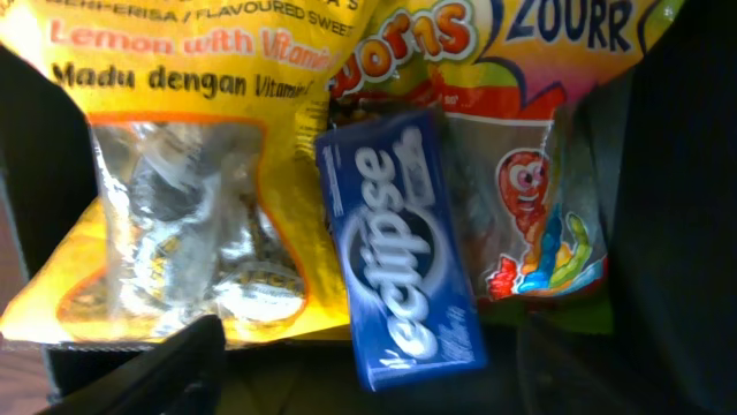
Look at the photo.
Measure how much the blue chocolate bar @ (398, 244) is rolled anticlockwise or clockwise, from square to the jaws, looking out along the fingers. Anticlockwise by 15°
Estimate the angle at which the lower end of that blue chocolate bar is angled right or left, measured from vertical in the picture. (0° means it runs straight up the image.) Right by 14°
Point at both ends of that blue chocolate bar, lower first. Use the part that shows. (431, 378) and (368, 121)
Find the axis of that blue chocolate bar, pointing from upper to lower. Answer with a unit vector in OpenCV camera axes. (0.24, 0.97, 0.06)
